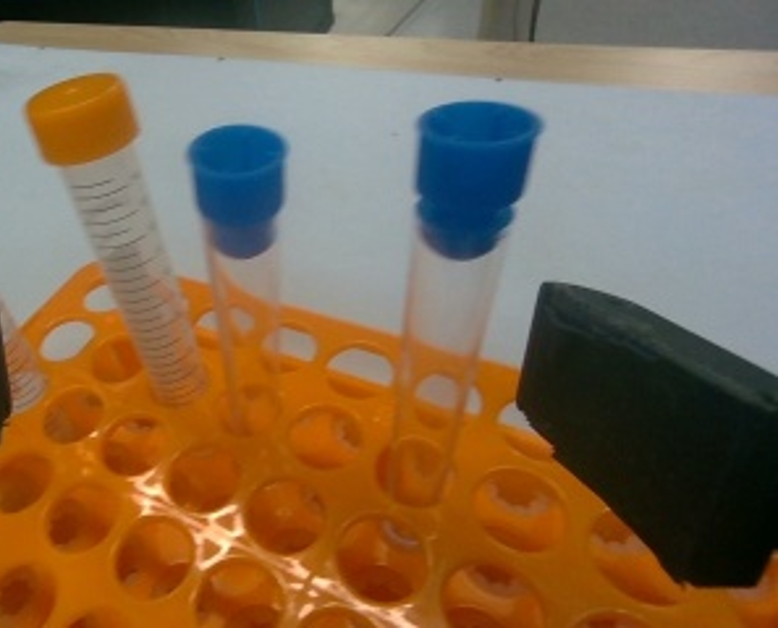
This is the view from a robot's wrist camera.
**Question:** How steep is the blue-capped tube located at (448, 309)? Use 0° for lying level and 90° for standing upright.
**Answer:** 87°

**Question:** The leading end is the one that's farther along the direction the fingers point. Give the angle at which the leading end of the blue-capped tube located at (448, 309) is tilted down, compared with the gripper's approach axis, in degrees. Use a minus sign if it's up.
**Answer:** 64

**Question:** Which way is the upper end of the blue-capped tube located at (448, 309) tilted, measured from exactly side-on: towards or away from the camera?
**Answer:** Towards the camera

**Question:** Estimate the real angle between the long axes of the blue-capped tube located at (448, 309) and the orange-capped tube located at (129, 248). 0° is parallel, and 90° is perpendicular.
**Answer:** 5°

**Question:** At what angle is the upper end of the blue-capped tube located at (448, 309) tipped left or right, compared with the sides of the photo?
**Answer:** Right by 11°

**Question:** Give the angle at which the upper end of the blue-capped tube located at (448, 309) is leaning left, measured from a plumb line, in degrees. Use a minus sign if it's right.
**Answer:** -2

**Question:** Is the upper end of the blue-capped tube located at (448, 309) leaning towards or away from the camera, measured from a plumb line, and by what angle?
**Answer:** Away from the camera by 2°

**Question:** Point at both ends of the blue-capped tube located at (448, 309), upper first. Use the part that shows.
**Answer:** (487, 104) and (410, 505)

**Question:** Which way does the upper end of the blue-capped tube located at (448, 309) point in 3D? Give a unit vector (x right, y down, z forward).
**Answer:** x=0.06, y=-0.71, z=-0.70

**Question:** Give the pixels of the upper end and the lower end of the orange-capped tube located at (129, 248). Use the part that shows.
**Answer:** (65, 80) and (189, 402)

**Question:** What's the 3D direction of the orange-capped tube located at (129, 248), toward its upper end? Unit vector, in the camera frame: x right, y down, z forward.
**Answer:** x=-0.02, y=-0.74, z=-0.67

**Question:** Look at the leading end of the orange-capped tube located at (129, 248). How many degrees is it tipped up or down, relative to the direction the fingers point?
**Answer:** Down by 67°

